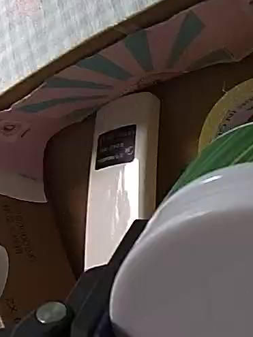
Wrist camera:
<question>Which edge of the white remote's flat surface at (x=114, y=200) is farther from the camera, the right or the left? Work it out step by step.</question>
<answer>Normal (right, down, forward): x=-0.64, y=-0.17, z=-0.75
Result: The left edge</answer>
